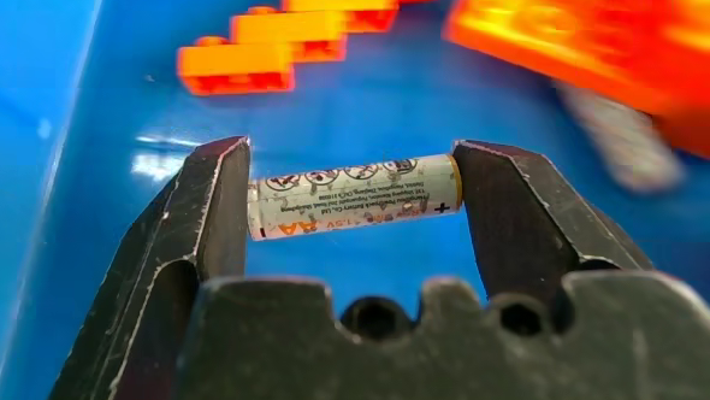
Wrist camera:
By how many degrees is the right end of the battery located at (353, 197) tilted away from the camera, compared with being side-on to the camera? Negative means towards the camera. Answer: 2
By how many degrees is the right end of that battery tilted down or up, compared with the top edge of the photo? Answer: up by 8°
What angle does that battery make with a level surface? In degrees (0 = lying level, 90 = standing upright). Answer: 4°
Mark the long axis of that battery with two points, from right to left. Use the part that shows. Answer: (461, 182) and (247, 210)
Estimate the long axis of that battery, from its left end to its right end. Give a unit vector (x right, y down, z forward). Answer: x=0.99, y=-0.13, z=0.03
